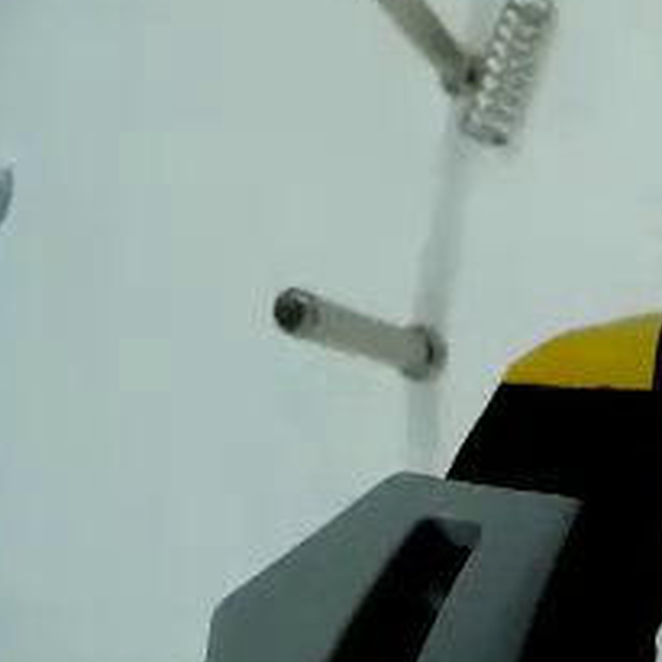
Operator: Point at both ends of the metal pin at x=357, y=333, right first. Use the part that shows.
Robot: x=443, y=359 and x=274, y=302
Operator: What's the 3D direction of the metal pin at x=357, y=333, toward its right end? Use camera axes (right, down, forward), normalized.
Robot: (0.62, 0.18, 0.76)
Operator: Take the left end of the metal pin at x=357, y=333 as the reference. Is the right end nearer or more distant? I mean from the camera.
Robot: More distant.
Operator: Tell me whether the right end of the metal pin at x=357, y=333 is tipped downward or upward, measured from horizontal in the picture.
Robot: Down.
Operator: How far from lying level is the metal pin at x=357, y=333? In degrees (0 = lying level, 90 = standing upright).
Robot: 89 degrees.
